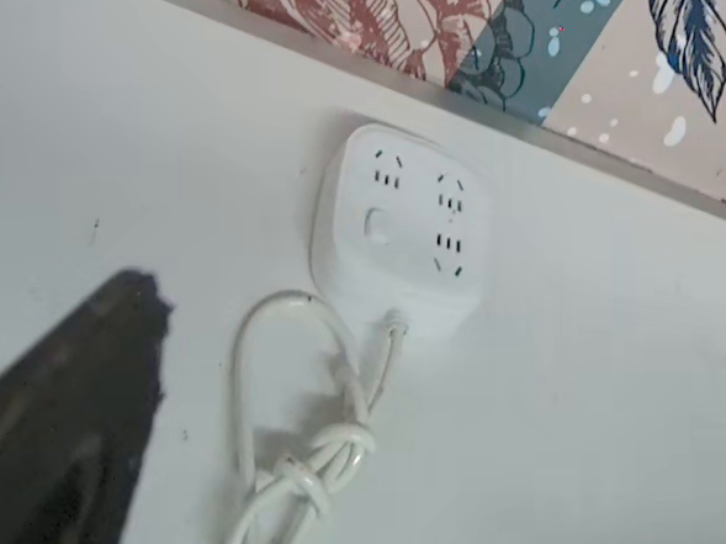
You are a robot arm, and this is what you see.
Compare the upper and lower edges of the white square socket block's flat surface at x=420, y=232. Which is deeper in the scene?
upper
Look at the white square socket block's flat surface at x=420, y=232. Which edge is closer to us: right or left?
left
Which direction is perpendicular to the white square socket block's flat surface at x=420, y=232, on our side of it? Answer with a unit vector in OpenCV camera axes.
[0.42, -0.47, -0.78]
